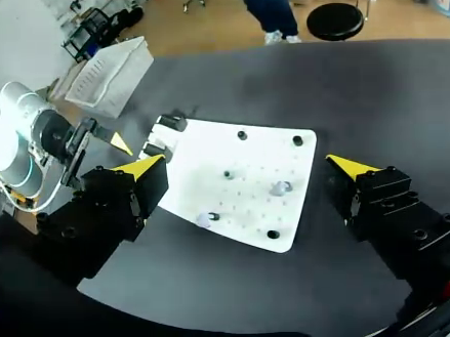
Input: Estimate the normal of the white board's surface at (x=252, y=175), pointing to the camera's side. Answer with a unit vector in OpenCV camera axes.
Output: (-0.46, -0.33, -0.82)
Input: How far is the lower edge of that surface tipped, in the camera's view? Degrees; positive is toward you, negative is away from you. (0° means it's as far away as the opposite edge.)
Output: 18
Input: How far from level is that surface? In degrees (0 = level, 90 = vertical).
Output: 0°
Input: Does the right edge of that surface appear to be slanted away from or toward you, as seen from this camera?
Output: toward
